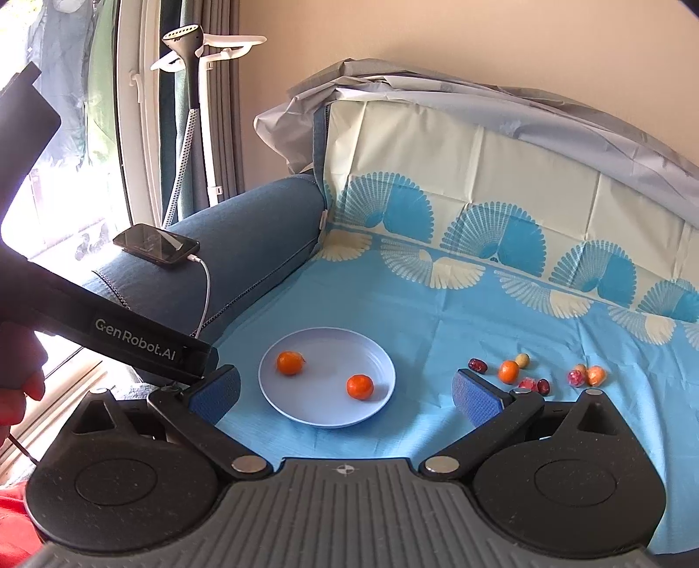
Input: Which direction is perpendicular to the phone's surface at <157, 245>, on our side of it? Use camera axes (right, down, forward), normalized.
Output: (0.17, -0.79, -0.59)
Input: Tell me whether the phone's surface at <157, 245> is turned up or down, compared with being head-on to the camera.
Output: Up
